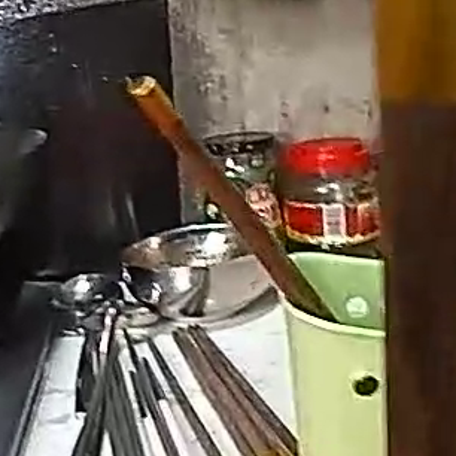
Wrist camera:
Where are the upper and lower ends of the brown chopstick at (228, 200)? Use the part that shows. (131, 78) and (324, 324)
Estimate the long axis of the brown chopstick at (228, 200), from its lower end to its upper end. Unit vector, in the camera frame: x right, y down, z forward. x=-0.51, y=-0.64, z=-0.57
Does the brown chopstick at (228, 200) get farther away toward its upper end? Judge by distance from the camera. No.
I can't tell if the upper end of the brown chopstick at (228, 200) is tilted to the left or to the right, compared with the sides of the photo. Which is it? To the left.
